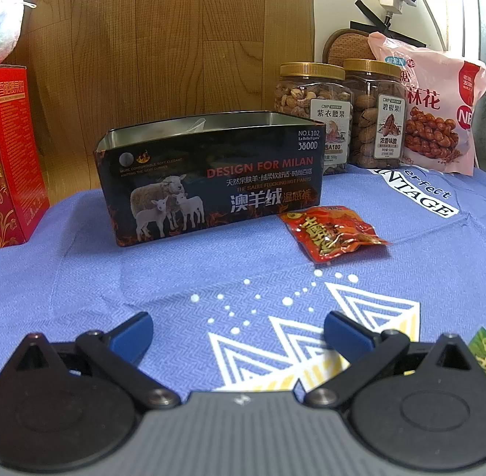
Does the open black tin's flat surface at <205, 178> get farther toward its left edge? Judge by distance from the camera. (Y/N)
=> N
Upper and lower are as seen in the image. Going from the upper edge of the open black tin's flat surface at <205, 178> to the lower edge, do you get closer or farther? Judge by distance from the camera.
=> farther
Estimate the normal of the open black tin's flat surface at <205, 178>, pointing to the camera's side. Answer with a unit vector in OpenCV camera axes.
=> x=0.37, y=0.48, z=-0.79
